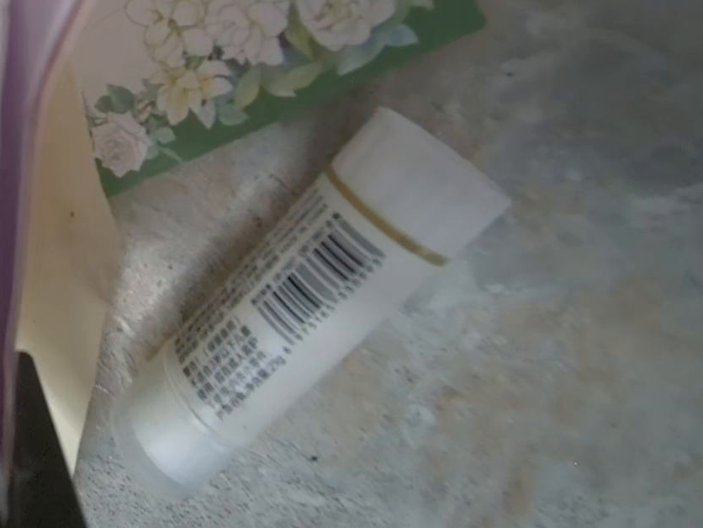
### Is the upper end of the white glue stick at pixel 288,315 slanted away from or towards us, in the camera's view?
Towards

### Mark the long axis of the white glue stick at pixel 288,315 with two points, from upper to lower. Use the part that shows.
451,149 and 132,474

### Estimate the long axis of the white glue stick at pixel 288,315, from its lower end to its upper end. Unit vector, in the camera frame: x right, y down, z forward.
x=0.67, y=-0.71, z=-0.22

